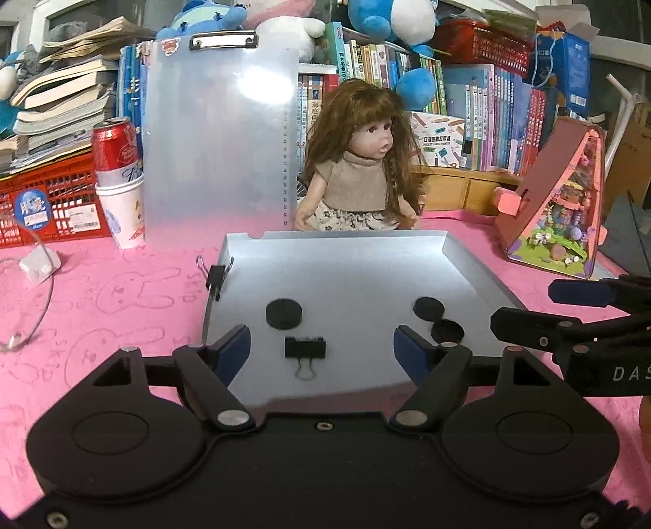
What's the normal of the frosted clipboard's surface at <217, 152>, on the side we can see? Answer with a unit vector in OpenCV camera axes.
[0.19, 0.25, -0.95]
